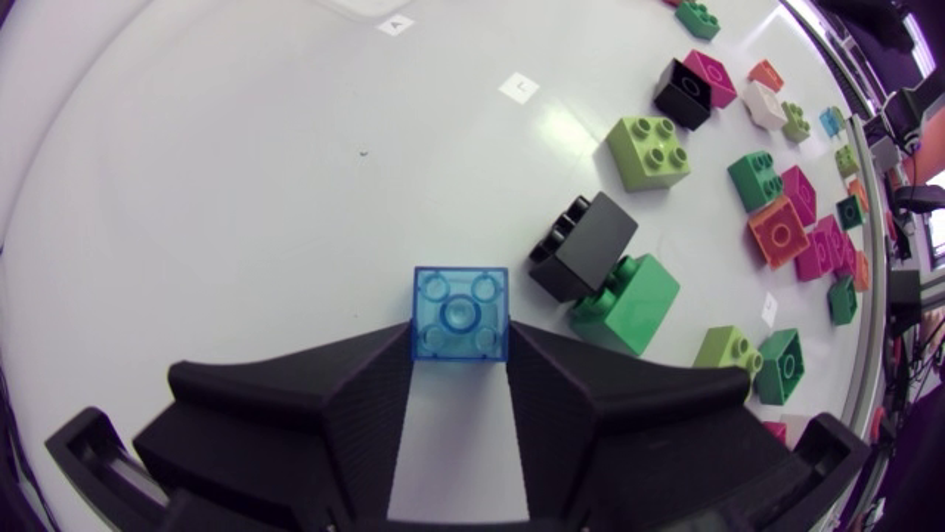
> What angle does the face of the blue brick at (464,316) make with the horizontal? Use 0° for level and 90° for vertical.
6°.
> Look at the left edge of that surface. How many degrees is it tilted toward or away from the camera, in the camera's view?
1° away from the camera.
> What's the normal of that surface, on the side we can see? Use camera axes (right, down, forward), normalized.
(0.00, -0.16, -0.99)
